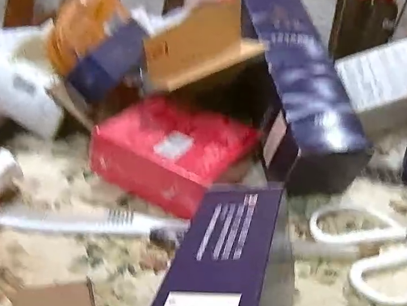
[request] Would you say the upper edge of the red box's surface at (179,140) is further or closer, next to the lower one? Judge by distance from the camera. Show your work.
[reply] Normal (right, down, forward): (0.18, -0.82, -0.54)
Result: further
